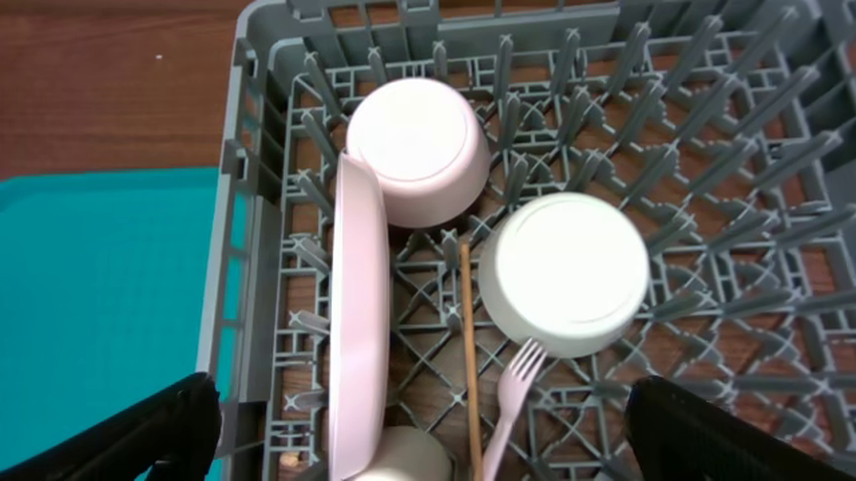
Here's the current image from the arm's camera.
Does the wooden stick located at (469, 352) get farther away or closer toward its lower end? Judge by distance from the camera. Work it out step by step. Ends: lower (477, 480); upper (463, 239)
Axis, upper to lower (right, down, forward): [0.02, 0.92, -0.40]
Result: closer
